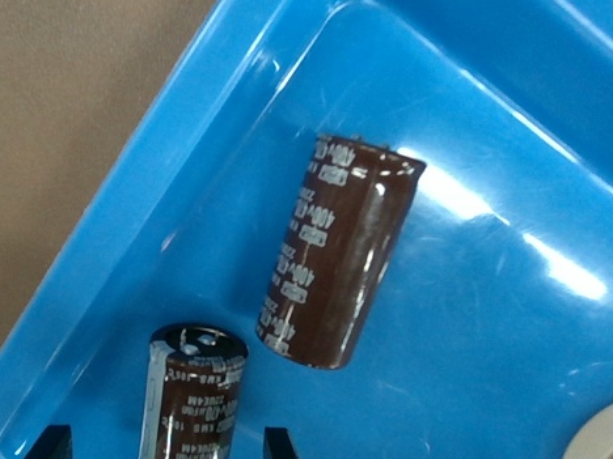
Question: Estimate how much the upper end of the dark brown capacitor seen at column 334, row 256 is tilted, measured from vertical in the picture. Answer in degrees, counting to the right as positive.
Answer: 17

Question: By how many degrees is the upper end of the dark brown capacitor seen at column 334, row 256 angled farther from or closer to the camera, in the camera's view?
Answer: closer by 12 degrees

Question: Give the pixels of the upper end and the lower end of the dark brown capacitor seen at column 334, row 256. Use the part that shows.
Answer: column 369, row 144 and column 301, row 363

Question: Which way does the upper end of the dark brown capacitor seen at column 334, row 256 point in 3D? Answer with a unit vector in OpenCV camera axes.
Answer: (0.26, -0.95, -0.16)

